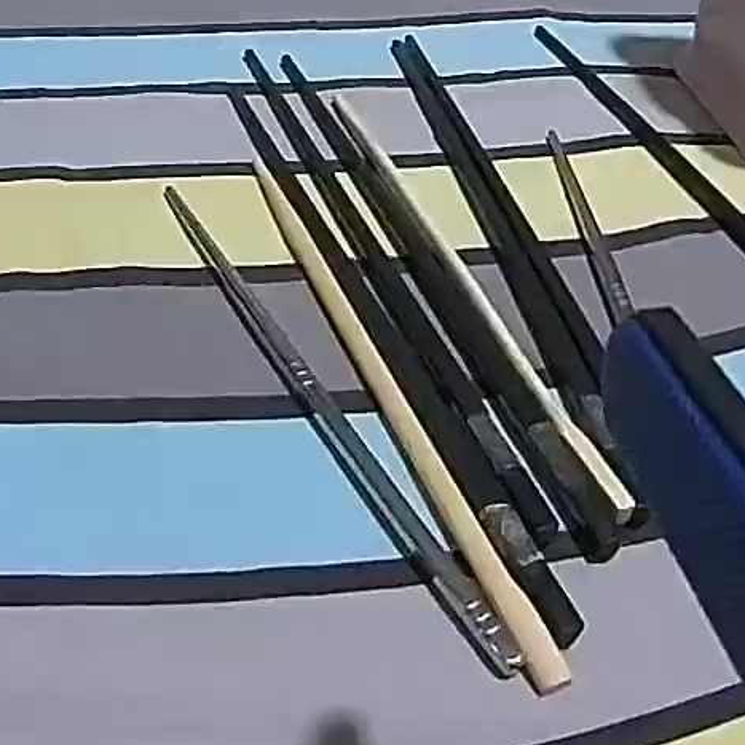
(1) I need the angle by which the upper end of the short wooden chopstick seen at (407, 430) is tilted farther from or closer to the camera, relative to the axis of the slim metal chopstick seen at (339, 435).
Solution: Farther by 4°.
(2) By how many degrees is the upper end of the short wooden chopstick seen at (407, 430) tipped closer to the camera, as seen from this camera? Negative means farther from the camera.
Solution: -36
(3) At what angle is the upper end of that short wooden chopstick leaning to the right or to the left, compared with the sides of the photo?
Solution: Left by 30°.
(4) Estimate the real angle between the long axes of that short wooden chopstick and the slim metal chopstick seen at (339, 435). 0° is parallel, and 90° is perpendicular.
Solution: 8°.
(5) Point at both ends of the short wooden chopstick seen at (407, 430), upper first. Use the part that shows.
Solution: (255, 164) and (558, 689)
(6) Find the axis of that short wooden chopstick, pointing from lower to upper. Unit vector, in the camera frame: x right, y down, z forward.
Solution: x=-0.40, y=-0.70, z=0.59
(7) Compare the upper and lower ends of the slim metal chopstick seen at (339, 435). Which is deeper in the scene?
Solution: Upper.
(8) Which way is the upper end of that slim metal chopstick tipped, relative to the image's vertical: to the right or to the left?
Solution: Left.
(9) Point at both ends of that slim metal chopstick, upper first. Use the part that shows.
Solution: (167, 190) and (517, 671)
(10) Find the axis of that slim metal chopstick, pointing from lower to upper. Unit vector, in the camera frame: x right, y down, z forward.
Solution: x=-0.52, y=-0.66, z=0.54
